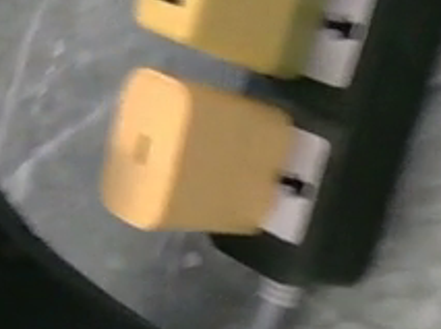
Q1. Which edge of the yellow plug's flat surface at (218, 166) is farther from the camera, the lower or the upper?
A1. the lower edge

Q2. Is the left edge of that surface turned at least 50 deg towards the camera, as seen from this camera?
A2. no

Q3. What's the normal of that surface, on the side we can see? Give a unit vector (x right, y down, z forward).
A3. x=0.54, y=0.34, z=-0.77

